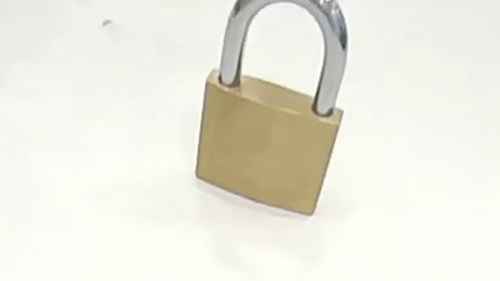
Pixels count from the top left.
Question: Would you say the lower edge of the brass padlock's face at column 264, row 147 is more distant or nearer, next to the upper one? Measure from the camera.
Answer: more distant

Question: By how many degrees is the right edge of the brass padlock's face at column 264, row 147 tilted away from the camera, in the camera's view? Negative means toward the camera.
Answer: -15

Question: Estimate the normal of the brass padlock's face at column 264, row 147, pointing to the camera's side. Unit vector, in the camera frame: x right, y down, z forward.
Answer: (-0.26, 0.29, -0.92)

